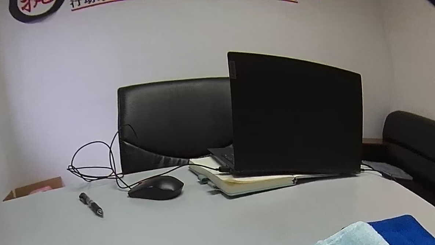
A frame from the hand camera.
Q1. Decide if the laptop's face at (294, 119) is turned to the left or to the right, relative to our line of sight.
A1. To the right

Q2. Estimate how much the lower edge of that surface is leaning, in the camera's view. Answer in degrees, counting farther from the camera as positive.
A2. 4

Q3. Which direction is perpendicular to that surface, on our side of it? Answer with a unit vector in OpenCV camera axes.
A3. [0.28, 0.06, -0.96]

